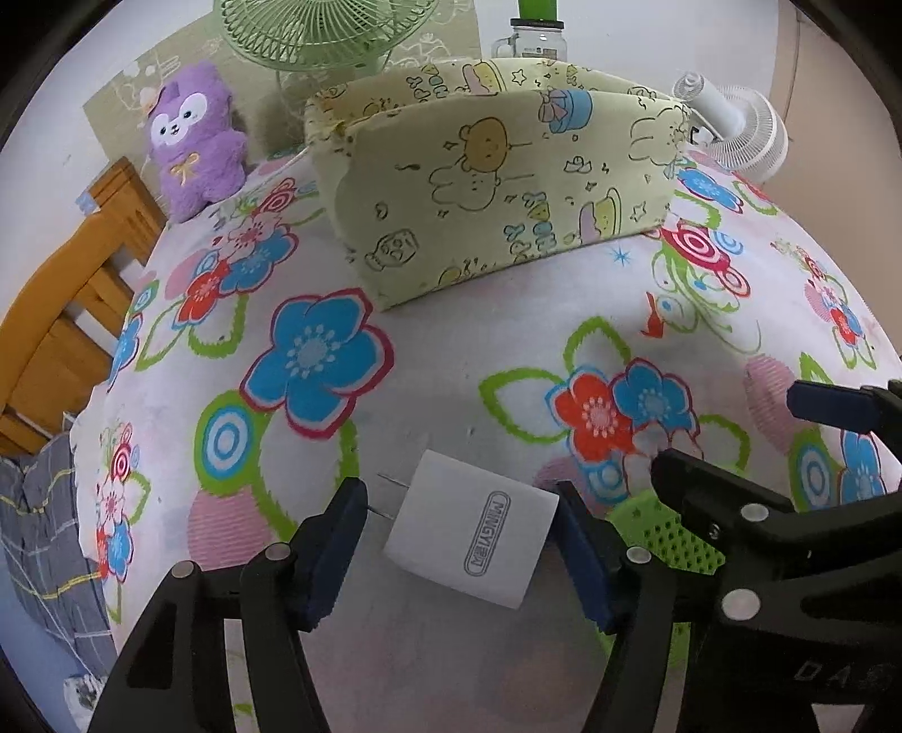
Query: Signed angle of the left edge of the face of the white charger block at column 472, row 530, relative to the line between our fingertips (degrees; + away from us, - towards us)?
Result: 6
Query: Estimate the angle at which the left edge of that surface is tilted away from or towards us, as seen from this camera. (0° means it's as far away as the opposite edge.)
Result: Away by 3 degrees.
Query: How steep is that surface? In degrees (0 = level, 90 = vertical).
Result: 3 degrees.
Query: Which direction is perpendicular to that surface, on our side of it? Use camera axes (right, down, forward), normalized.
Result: x=-0.11, y=-0.49, z=-0.87
